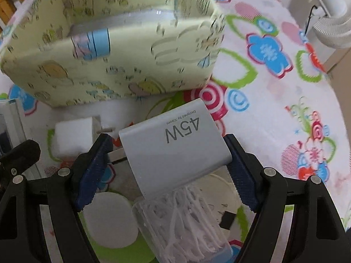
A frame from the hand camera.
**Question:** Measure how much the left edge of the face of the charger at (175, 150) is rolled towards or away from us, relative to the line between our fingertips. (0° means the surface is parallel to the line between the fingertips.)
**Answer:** 0°

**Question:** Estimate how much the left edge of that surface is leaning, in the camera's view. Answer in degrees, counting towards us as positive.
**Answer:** 3

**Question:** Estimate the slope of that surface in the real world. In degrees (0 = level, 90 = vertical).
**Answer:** 1°

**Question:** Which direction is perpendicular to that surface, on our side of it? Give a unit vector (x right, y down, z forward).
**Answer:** [0.05, -0.23, -0.97]

